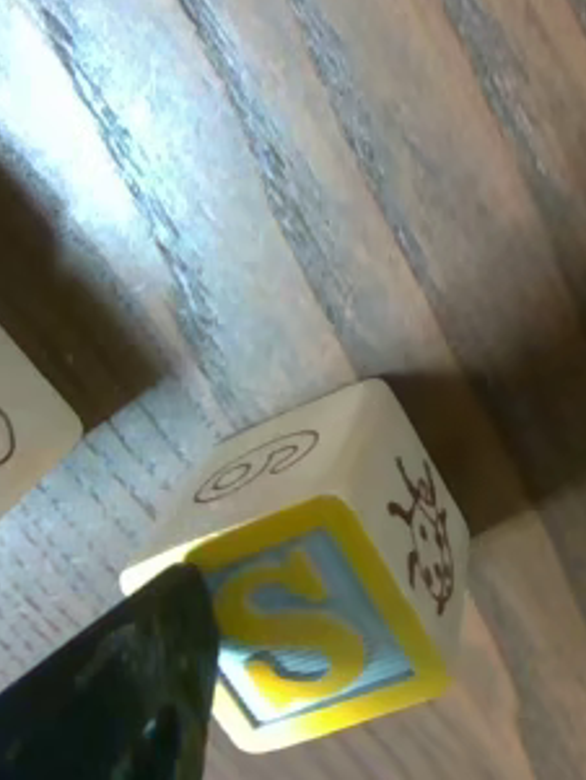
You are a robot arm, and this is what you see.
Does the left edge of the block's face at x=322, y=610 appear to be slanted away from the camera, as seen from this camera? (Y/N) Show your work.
Normal (right, down, forward): (-0.18, 0.35, -0.92)
Result: Y

